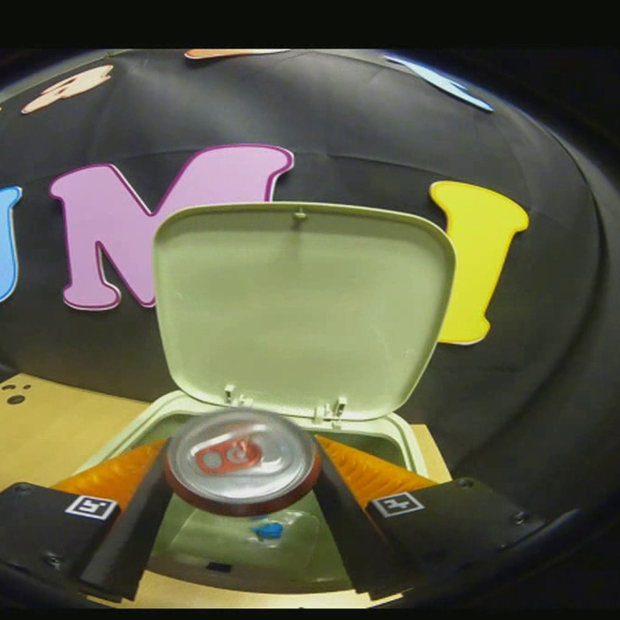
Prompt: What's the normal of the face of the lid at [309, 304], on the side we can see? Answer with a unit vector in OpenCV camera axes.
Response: [0.01, 0.32, -0.95]

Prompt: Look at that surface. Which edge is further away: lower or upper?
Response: the lower edge

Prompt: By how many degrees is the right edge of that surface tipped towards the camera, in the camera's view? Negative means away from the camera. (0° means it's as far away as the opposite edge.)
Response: 0

